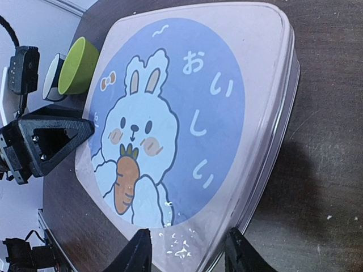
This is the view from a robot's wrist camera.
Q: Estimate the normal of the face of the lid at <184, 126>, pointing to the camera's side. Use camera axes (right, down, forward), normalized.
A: (-0.61, -0.10, -0.79)
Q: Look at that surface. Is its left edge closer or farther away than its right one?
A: farther away
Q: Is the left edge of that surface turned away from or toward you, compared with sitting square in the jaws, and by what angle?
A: 36° away
